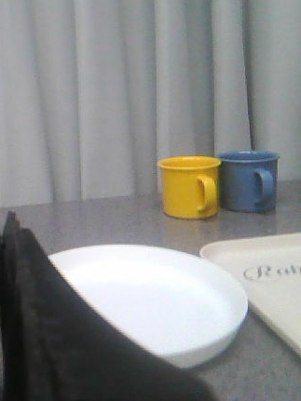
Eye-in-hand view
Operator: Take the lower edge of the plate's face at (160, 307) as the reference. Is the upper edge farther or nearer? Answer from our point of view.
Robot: farther
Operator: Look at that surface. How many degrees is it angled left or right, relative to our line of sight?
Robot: left by 1°
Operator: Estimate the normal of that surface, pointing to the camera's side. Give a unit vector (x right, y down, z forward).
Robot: [-0.04, -0.96, -0.28]
